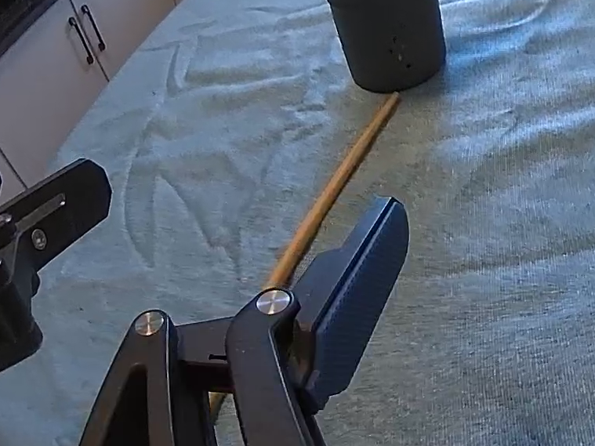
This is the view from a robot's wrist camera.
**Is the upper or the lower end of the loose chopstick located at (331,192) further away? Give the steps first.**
Ends: upper (397,94); lower (271,292)
Axis, lower to upper (right, down, forward): [0.52, -0.77, 0.37]
Result: upper

